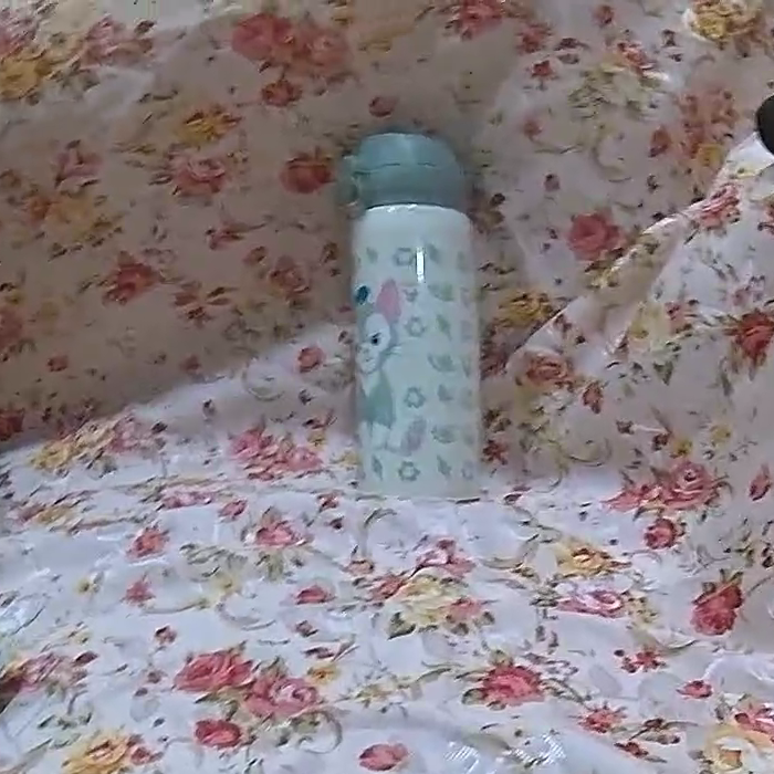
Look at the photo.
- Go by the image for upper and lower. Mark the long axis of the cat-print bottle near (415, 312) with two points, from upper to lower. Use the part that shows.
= (401, 133) and (419, 495)
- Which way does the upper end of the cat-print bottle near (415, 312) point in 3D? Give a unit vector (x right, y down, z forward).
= (-0.01, -1.00, 0.05)
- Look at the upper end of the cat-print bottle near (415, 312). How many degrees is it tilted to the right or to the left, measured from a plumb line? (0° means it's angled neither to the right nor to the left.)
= to the right by 1°
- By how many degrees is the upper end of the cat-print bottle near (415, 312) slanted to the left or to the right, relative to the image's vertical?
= to the left by 3°
